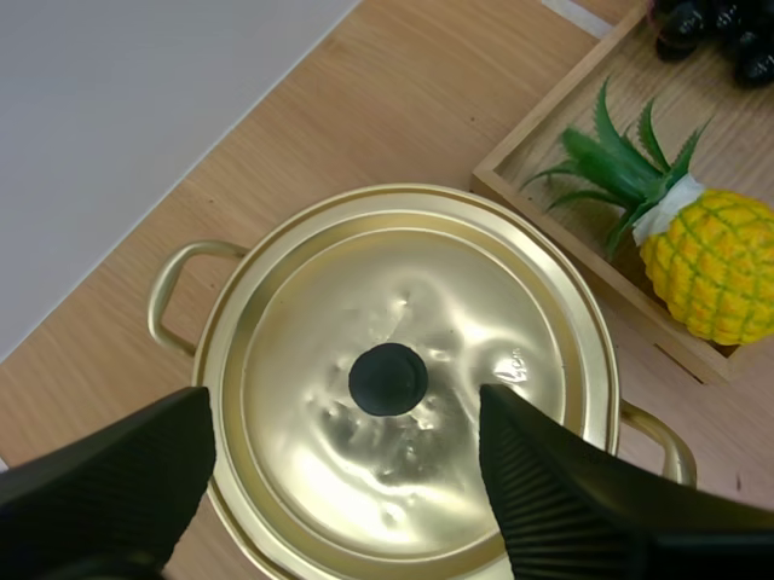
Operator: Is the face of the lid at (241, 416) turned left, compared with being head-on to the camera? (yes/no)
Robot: Yes
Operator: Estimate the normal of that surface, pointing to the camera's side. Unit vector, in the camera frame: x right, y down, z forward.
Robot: (-0.17, -0.20, -0.97)
